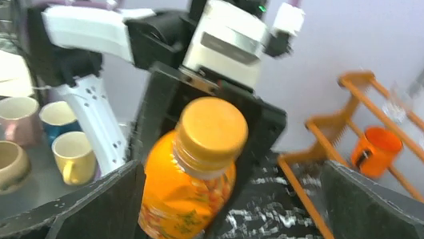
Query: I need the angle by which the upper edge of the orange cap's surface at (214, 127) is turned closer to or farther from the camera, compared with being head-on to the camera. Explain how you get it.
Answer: Normal (right, down, forward): (0.22, -0.60, -0.76)
Result: 37 degrees farther
